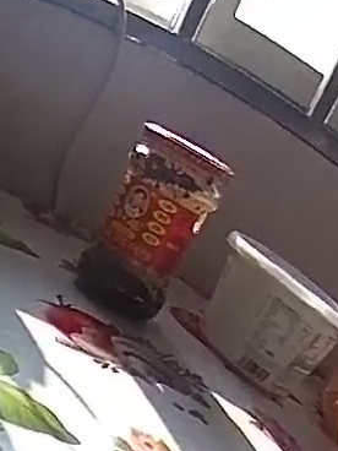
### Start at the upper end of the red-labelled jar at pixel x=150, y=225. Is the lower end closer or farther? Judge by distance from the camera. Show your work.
Ends: lower x=111, y=311; upper x=188, y=140
Axis, upper to lower (right, down, forward): (-0.45, 0.87, 0.18)
Result: farther

